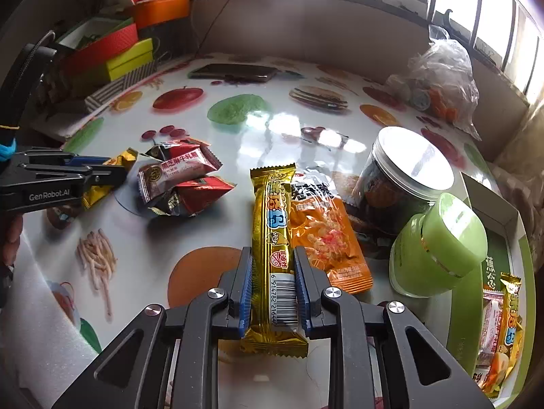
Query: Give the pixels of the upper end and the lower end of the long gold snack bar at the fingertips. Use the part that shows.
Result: [271, 164] and [274, 358]
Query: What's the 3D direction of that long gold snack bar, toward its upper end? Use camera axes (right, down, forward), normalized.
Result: x=-0.01, y=-0.80, z=0.61
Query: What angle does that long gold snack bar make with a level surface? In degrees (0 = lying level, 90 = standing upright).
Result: 1°
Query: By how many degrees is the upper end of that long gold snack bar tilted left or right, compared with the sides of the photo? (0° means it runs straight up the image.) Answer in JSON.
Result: {"direction": "left", "degrees": 1}
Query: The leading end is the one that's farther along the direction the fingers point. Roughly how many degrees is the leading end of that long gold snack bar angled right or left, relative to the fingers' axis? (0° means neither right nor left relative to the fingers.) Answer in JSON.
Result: {"direction": "left", "degrees": 1}
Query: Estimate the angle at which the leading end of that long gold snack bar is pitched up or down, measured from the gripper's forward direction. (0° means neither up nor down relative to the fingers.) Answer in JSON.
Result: {"direction": "up", "degrees": 36}
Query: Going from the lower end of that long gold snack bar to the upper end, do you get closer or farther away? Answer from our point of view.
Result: farther away
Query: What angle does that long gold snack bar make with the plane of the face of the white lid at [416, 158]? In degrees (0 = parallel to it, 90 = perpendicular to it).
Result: 2°
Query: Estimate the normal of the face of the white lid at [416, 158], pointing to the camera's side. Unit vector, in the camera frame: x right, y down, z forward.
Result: x=0.03, y=-0.58, z=-0.81
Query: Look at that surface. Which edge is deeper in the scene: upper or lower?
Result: the upper edge
